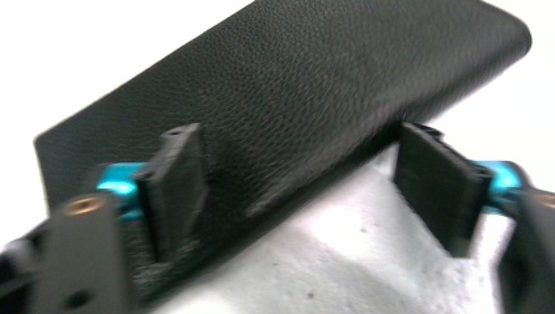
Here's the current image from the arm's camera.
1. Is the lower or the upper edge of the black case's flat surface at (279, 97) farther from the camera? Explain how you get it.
Normal (right, down, forward): (-0.22, -0.41, -0.88)
Result: The upper edge.
